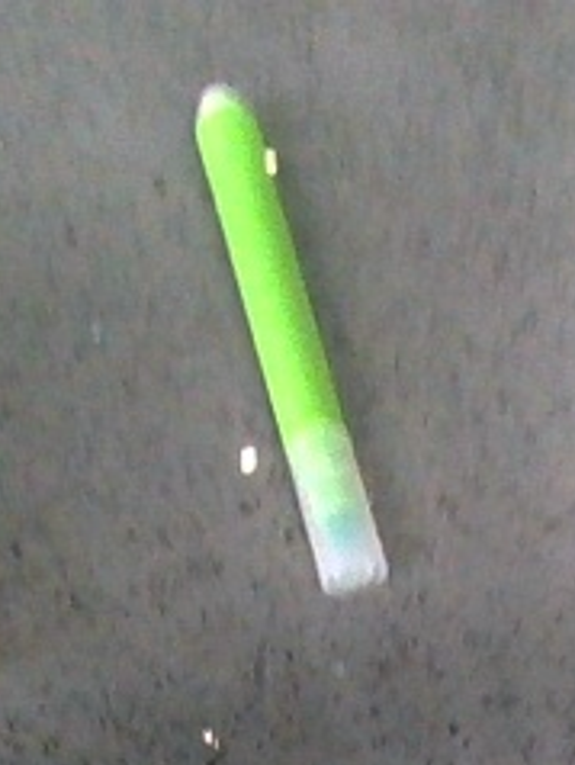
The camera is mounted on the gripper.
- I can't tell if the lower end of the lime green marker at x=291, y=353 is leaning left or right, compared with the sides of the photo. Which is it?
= Right.
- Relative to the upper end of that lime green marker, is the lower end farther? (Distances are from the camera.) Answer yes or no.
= No.
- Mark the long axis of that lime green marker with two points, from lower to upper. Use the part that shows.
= x=362, y=589 and x=210, y=86
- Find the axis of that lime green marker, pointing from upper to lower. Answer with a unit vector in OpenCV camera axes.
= [0.23, 0.81, -0.55]
